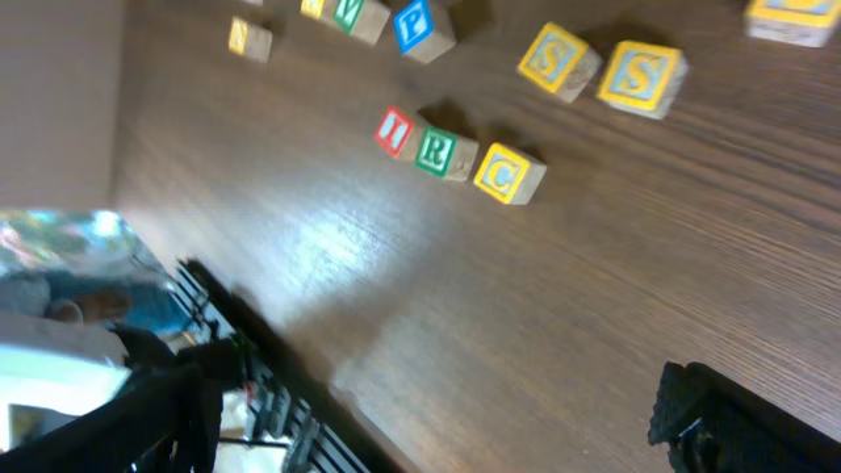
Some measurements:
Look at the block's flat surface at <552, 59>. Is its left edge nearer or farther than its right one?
farther
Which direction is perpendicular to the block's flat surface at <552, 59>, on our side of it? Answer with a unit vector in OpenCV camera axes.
x=-0.61, y=0.05, z=-0.79
